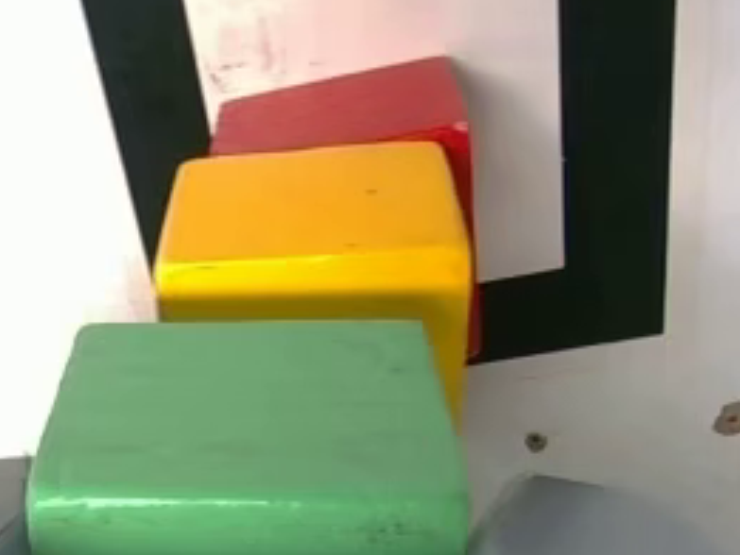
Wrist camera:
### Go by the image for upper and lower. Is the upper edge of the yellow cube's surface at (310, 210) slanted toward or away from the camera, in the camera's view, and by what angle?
Away from the camera by 66°

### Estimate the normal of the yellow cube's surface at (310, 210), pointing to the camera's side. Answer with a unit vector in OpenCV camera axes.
x=-0.02, y=-0.89, z=-0.46

